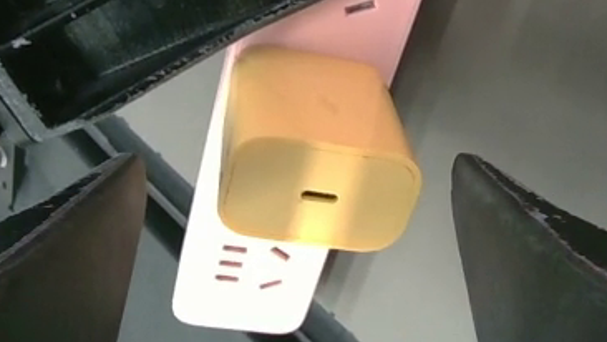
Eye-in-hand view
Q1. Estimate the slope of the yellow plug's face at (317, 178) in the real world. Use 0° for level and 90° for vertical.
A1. 46 degrees

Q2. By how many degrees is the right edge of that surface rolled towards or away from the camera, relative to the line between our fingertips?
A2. 0 degrees

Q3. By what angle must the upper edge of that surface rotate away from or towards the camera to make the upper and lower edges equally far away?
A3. Turn it 35 degrees away from the camera

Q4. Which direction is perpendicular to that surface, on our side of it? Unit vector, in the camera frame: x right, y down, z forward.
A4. x=-0.01, y=0.56, z=-0.83

